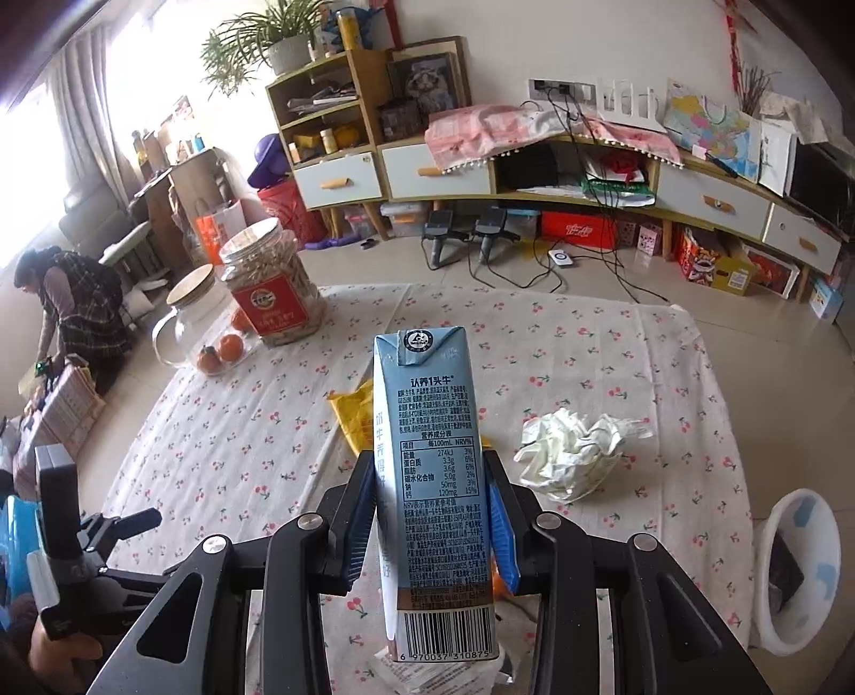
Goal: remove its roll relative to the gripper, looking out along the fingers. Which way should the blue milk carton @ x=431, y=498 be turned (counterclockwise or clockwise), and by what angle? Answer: Turn it clockwise by 4 deg.
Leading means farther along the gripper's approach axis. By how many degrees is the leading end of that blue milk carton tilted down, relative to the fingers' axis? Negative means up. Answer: -49
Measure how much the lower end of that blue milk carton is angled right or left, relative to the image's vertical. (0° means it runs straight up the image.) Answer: Right by 3 deg.
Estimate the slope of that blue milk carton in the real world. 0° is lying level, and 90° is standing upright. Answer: 14 deg.
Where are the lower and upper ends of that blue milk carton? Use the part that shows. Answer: x=441, y=664 and x=421, y=328
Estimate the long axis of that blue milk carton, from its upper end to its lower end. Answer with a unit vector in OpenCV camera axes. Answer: [0.05, 0.85, -0.52]
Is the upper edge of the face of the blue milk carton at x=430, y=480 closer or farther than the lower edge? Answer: Farther.
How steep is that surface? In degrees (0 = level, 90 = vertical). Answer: 16 deg.
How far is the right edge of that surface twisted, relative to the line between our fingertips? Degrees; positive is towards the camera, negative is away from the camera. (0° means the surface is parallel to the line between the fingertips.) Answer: 1
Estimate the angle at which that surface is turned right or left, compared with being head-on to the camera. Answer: Left by 1 deg.
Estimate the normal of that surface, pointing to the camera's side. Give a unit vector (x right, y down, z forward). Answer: [-0.02, -0.52, -0.86]
